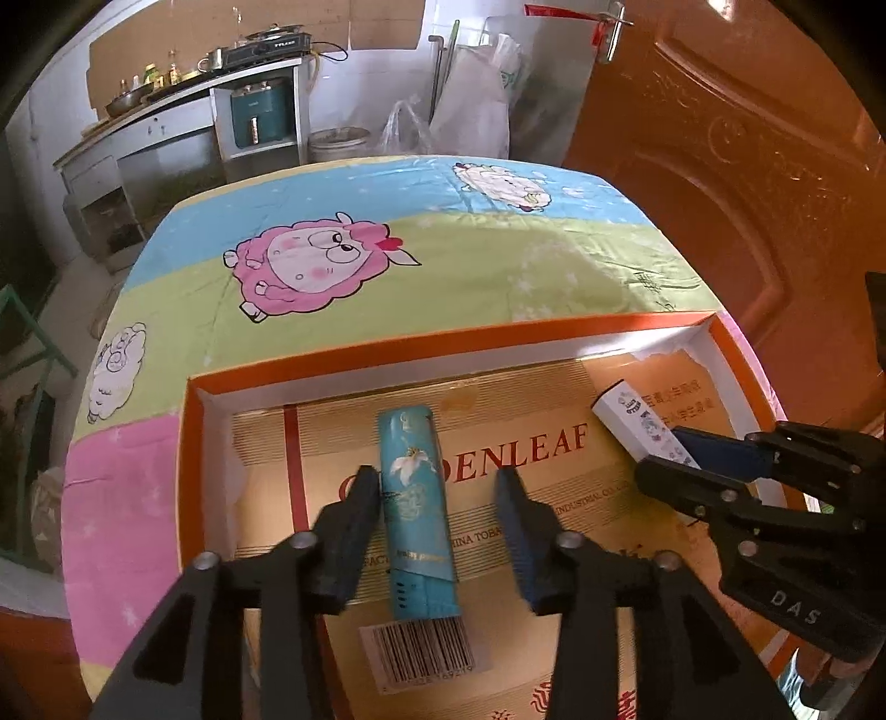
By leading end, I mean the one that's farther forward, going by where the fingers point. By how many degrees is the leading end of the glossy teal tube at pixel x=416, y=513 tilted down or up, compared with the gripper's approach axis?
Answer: 40 degrees up
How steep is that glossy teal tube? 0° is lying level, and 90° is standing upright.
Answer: 3 degrees
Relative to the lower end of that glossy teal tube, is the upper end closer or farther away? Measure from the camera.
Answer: farther away
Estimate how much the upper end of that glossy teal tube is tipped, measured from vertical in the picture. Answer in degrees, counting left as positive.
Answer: 6
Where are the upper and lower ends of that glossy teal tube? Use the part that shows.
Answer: x=406, y=405 and x=428, y=620
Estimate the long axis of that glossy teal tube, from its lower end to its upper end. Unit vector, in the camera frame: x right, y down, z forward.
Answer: x=-0.12, y=-0.77, z=0.63
